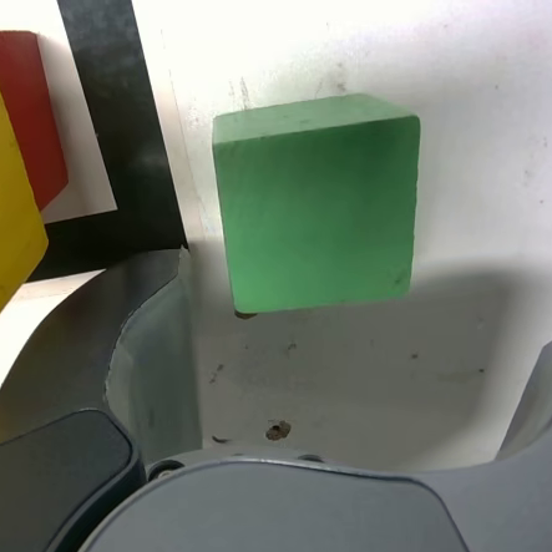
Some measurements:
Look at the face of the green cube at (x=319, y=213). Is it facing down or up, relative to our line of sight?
down

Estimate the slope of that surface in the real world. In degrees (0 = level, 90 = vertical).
2 degrees

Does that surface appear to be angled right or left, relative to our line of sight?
right

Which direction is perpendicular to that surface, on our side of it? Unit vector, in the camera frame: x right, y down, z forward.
[0.10, 0.41, -0.91]

